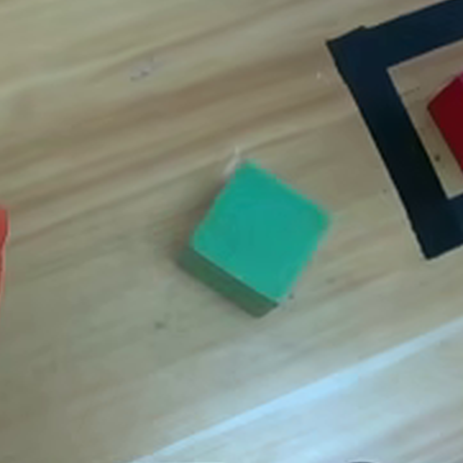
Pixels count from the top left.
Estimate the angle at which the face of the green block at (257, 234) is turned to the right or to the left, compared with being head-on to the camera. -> 10° to the right
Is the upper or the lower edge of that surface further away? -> the upper edge
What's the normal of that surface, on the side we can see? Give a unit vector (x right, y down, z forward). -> (0.14, -0.21, -0.97)
